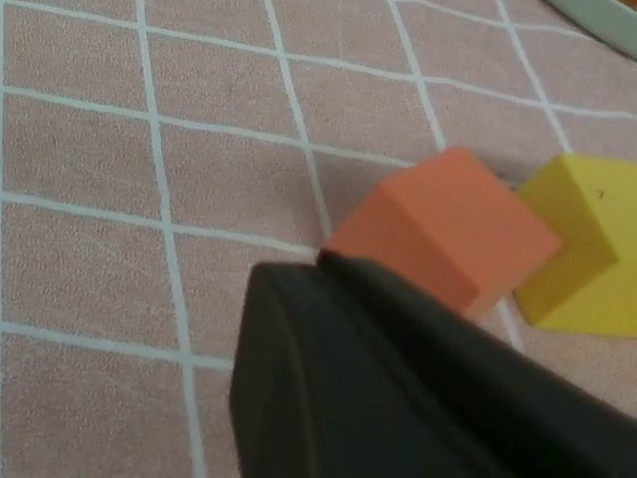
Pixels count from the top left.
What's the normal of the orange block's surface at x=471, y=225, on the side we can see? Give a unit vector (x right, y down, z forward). [0.46, -0.53, -0.71]
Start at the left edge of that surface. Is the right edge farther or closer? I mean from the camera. farther
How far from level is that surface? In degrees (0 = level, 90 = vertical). 2°
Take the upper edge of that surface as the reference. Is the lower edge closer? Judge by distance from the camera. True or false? true
